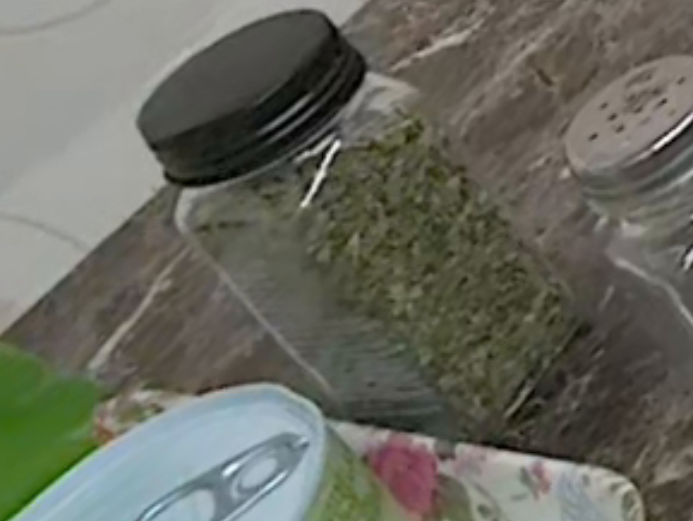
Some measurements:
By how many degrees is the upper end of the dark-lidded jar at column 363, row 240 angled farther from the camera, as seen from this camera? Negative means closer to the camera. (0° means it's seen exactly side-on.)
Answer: -25
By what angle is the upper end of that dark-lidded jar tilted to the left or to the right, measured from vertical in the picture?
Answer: left by 40 degrees
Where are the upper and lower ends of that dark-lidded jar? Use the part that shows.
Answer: column 203, row 47 and column 515, row 423
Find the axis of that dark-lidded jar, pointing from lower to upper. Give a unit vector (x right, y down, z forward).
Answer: x=-0.56, y=-0.71, z=-0.42
